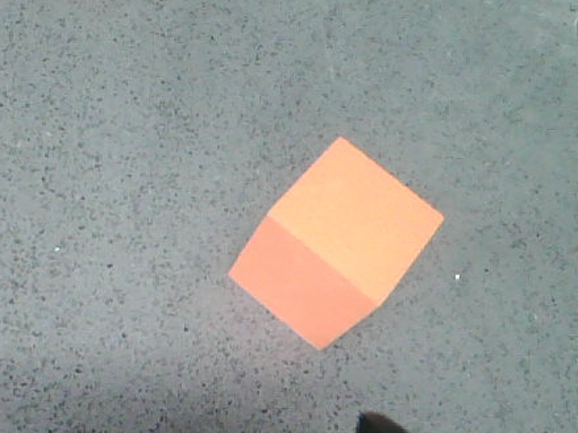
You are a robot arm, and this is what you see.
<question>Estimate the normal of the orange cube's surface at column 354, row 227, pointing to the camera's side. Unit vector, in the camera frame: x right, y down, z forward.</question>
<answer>(0.36, -0.49, -0.79)</answer>
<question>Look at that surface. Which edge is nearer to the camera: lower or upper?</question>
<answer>lower</answer>
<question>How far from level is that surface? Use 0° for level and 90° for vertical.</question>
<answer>1°</answer>
